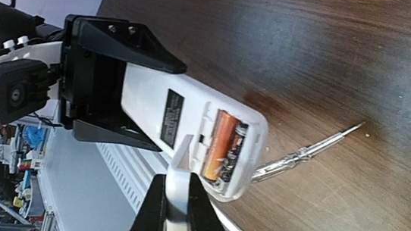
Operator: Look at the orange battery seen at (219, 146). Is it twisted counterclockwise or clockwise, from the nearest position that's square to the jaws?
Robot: Clockwise
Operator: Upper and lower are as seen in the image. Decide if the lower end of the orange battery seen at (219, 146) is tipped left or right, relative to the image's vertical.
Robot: Left
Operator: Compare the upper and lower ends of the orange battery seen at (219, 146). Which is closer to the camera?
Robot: The upper end
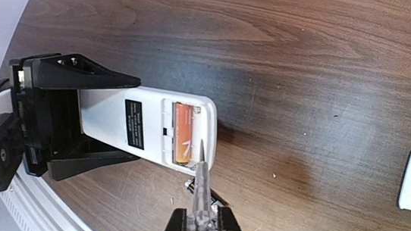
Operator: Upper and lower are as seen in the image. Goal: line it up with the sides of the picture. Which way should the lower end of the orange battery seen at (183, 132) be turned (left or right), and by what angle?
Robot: Turn it 1° right
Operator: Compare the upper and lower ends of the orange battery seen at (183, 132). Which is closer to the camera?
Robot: The upper end
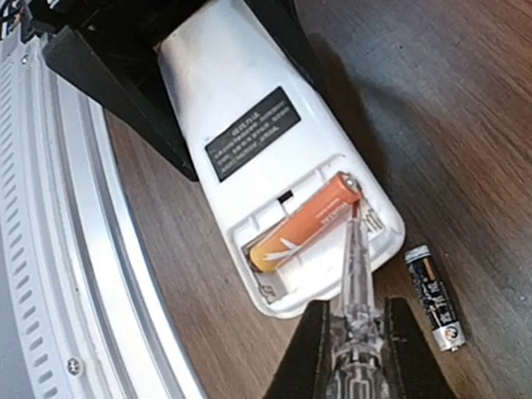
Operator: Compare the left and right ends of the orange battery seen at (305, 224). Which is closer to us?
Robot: The right end
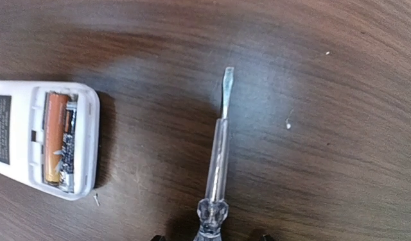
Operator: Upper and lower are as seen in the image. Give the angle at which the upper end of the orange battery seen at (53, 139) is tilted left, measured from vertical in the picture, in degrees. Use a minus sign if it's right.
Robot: -4
